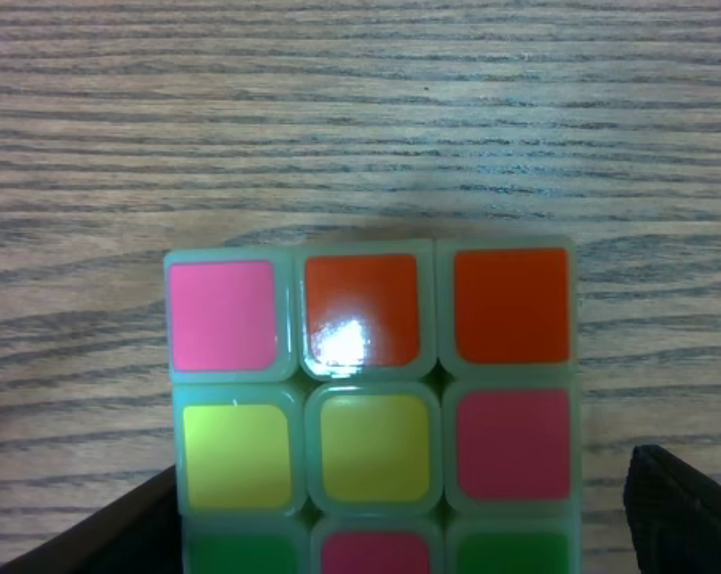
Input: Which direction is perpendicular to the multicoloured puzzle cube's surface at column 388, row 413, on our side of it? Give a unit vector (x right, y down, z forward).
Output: (-0.16, 0.06, -0.98)
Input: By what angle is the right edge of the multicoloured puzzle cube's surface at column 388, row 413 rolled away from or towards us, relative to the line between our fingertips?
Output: towards by 2°
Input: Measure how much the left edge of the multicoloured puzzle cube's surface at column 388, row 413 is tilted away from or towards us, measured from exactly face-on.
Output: away by 7°
